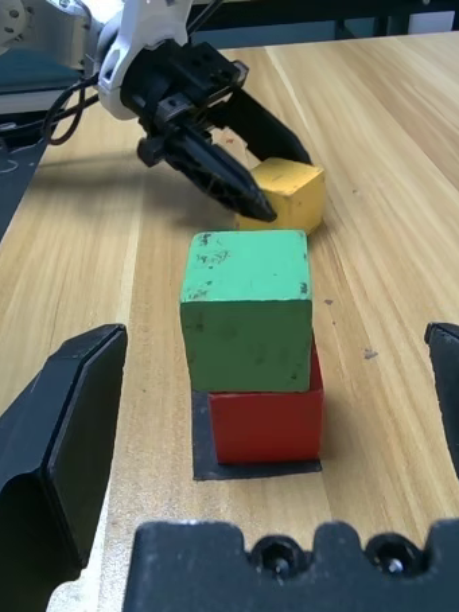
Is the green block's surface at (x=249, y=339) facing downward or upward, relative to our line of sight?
down
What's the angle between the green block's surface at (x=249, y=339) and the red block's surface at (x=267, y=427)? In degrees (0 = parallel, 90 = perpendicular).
2°
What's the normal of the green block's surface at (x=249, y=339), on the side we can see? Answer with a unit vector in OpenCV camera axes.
x=-0.01, y=0.60, z=-0.80
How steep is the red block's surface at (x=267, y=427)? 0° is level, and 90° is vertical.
87°
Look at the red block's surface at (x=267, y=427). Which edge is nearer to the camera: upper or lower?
the upper edge
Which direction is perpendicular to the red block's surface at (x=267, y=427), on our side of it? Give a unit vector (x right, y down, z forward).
x=0.01, y=0.59, z=-0.81
